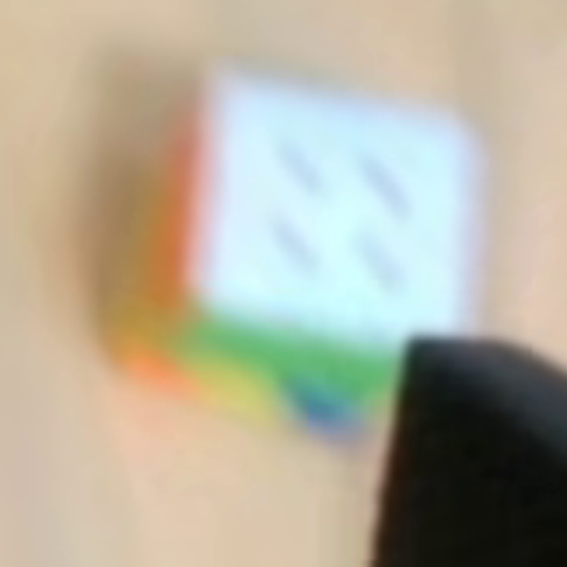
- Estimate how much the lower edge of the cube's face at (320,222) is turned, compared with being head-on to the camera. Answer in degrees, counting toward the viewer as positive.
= 23
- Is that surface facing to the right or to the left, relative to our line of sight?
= Right
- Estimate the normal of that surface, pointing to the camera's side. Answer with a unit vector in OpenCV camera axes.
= (0.32, -0.35, -0.88)
